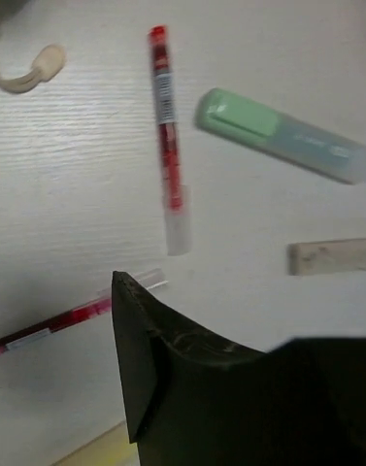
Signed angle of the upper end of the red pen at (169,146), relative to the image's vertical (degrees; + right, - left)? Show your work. Ends: upper (158,26); lower (179,254)
Result: -5
